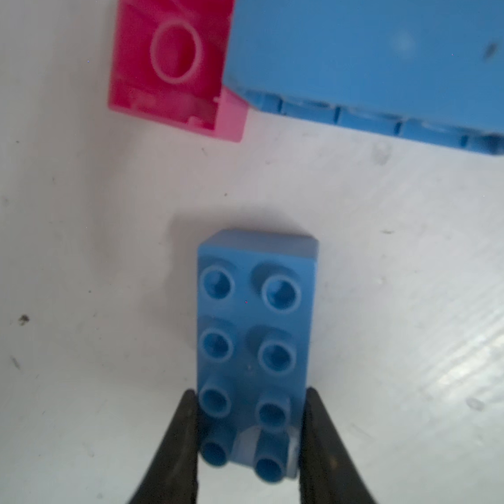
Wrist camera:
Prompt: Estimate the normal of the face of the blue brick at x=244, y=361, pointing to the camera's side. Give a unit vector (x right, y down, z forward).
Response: x=-0.19, y=0.22, z=-0.95

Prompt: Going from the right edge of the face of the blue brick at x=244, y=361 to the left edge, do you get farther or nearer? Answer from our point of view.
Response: Farther

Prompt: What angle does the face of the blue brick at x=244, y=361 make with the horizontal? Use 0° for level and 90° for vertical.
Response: 4°

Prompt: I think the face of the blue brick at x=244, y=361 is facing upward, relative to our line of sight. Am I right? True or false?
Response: False

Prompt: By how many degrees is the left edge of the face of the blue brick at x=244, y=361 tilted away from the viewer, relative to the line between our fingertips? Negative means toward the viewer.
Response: 12

